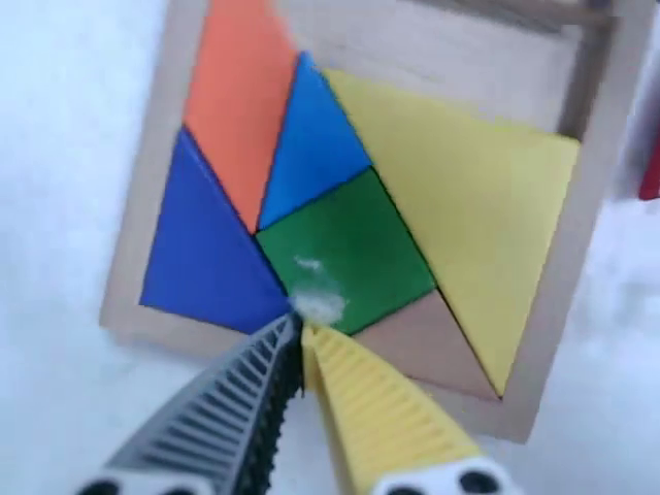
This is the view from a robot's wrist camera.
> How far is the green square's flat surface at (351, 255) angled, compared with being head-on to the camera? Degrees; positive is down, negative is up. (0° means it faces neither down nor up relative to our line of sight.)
5
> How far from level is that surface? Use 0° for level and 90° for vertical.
1°
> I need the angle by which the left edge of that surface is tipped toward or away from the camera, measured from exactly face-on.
Away from the camera by 1°
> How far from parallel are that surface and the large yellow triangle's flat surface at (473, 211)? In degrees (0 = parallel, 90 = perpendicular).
1°
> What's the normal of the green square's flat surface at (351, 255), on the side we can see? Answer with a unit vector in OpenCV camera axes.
(-0.06, 0.07, -1.00)
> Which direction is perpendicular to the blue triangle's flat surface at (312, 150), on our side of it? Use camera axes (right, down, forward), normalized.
(-0.08, 0.04, -1.00)
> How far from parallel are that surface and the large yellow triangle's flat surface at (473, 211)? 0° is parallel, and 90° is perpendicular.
2°
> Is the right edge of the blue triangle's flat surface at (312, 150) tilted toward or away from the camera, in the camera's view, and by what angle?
Toward the camera by 7°
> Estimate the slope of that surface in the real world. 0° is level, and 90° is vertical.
1°
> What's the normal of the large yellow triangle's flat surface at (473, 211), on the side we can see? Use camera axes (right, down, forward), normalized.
(-0.05, 0.05, -1.00)
